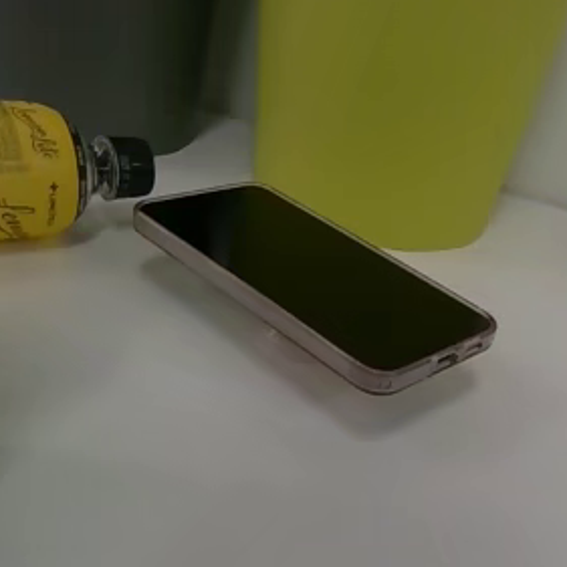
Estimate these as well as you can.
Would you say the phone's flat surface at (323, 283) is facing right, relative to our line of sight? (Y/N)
Y
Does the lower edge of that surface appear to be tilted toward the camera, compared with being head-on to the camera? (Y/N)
Y
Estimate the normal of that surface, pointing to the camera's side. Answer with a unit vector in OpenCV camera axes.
[0.12, -0.88, -0.46]
